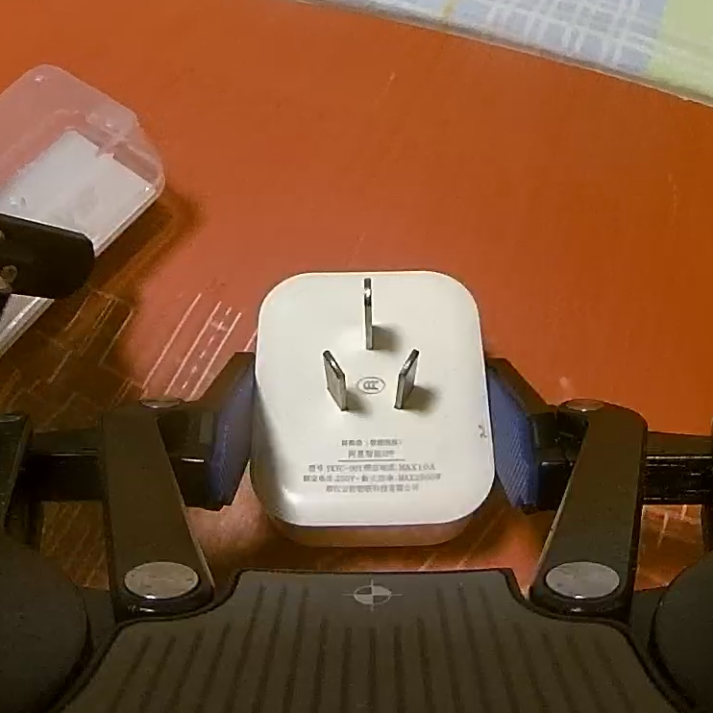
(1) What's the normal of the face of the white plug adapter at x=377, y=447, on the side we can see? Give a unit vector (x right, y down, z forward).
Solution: [-0.03, -0.45, -0.89]
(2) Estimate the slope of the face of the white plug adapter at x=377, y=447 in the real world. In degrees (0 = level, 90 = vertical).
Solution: 6 degrees
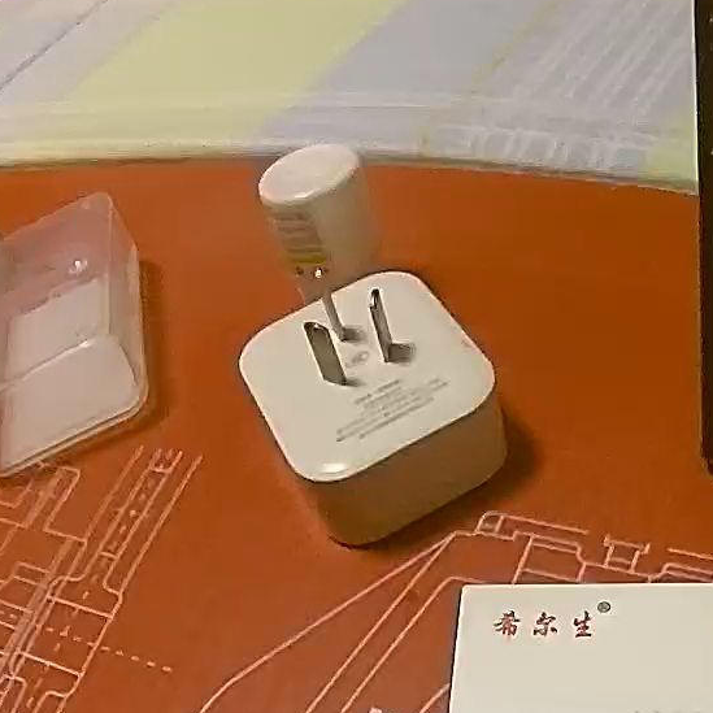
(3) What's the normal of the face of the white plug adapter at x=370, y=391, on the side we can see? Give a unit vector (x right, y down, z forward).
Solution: [-0.27, -0.69, -0.67]
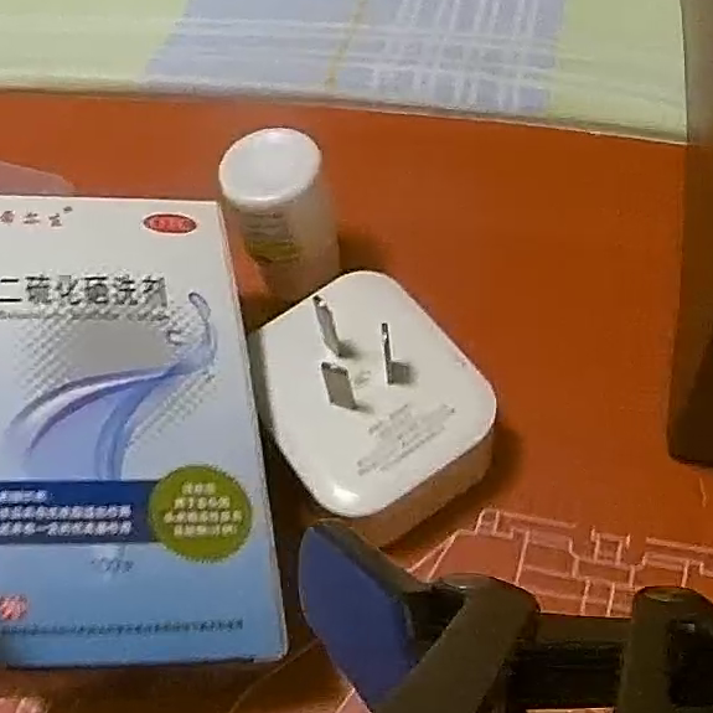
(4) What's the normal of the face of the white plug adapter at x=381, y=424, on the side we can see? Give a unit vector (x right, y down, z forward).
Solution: [-0.10, -0.49, -0.87]
